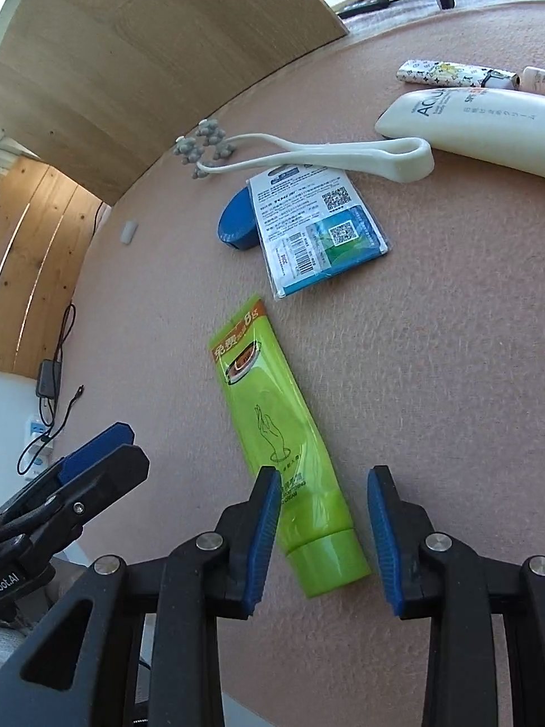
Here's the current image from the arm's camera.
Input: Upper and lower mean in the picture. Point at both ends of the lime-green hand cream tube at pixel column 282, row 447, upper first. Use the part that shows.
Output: column 226, row 307 and column 346, row 584
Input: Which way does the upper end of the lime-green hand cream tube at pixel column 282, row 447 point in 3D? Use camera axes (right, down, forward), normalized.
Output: x=-0.32, y=-0.69, z=0.64
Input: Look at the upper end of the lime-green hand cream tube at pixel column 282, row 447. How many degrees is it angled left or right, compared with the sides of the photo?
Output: 24 deg left
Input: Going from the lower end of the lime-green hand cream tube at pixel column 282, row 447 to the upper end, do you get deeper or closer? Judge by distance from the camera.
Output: Deeper
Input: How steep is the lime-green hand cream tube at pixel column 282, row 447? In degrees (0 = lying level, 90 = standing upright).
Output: 4 deg
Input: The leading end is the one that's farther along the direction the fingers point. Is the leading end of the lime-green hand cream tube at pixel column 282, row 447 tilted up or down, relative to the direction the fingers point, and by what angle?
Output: 38 deg up
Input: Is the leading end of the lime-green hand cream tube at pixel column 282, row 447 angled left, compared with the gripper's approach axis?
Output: Yes
